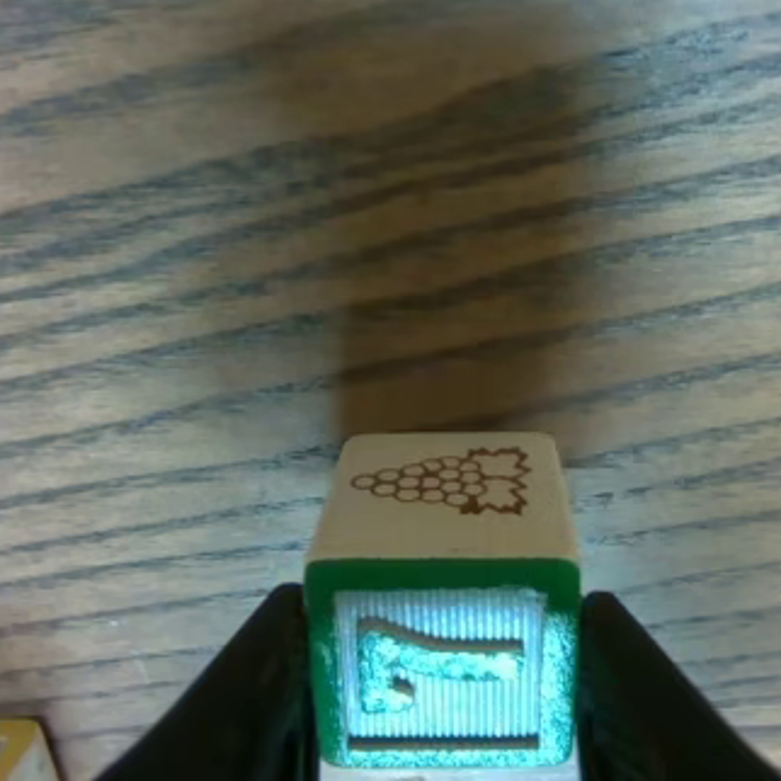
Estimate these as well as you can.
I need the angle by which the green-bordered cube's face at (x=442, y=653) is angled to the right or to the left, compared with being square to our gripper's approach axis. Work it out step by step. Normal (right, down, forward): x=-0.08, y=0.28, z=-0.96
Fingers: x=0.10, y=-0.47, z=0.88
Result: right by 1 deg
